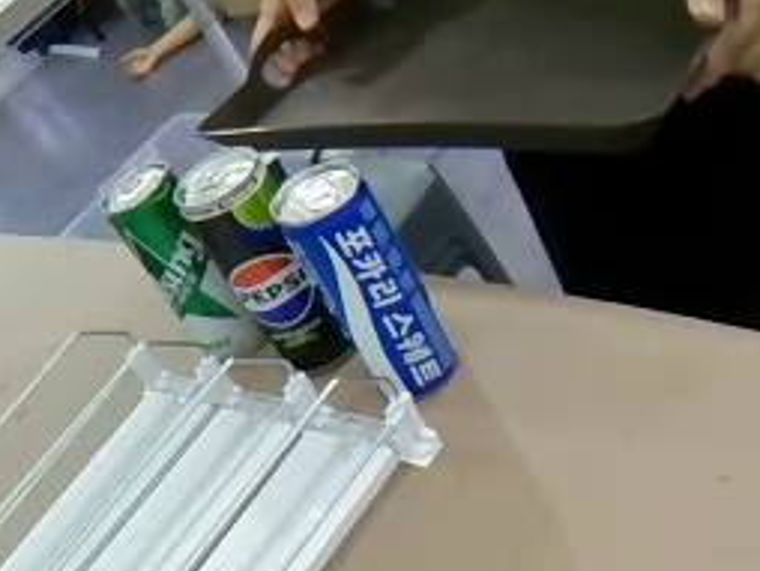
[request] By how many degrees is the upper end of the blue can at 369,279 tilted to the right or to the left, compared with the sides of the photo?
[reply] 29 degrees left
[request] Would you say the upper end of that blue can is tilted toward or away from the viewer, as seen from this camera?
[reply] Toward
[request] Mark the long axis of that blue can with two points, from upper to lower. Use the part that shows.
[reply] 306,168 and 429,392
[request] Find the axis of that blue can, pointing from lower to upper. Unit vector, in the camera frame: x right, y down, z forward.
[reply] x=-0.42, y=-0.78, z=-0.46
